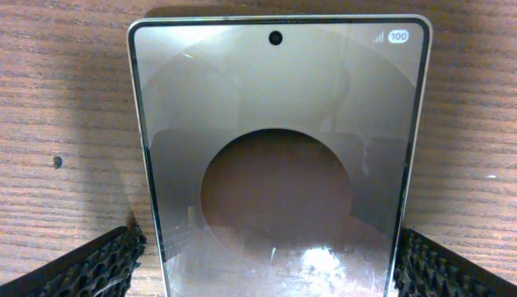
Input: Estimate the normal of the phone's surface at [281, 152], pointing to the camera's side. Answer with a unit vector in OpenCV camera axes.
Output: x=-0.03, y=0.34, z=-0.94
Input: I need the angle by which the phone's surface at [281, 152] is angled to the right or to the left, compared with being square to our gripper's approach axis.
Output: 0 deg
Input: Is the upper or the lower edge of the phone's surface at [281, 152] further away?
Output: The lower edge
